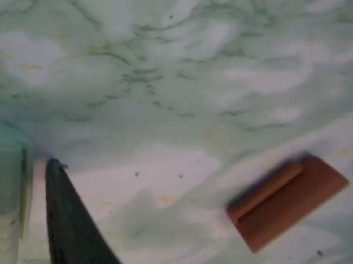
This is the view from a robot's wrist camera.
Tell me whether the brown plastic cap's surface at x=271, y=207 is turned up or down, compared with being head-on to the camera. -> down
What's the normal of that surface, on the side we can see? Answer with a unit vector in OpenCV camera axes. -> x=0.03, y=0.15, z=-0.99
